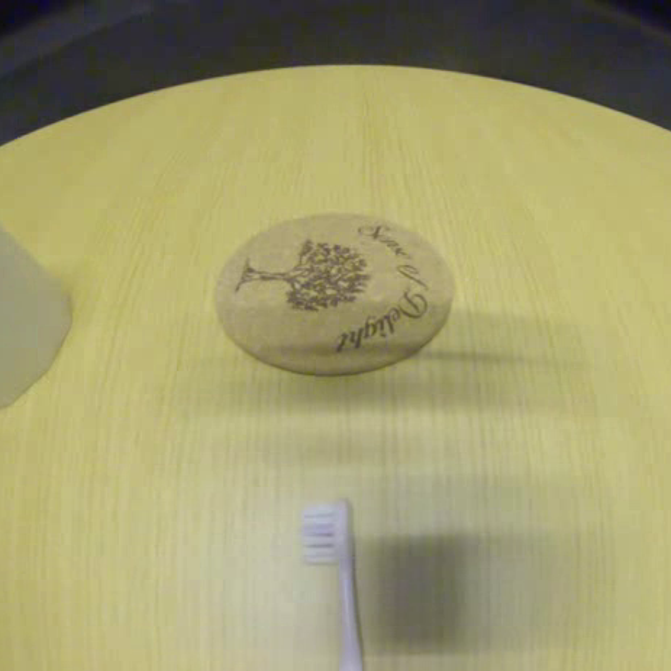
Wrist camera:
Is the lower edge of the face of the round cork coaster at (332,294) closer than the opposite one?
yes
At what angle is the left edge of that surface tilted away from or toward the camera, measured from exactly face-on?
away by 3 degrees
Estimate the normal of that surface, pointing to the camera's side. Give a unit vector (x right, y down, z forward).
(-0.03, -0.55, -0.84)
